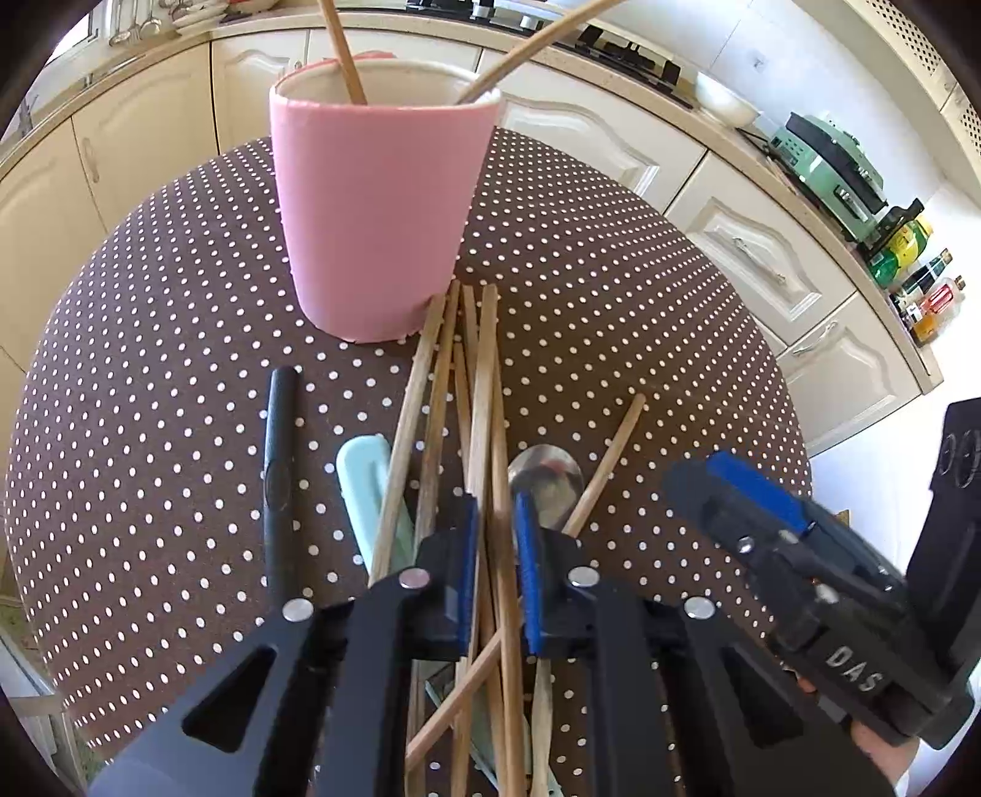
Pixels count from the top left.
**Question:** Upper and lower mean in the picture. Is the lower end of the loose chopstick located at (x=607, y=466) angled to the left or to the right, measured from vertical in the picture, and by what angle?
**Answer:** Left by 28 degrees

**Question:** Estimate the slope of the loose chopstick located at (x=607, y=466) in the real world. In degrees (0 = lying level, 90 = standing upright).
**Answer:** 3 degrees

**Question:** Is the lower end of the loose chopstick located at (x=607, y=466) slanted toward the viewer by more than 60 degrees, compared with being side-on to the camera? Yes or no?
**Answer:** No

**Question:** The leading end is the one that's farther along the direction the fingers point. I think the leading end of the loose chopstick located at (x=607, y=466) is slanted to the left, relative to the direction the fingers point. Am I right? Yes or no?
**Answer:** No

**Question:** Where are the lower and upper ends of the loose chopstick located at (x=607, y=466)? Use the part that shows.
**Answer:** (x=568, y=535) and (x=643, y=394)

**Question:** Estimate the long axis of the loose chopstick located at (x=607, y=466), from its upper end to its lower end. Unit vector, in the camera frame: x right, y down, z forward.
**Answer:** x=-0.56, y=0.61, z=-0.56

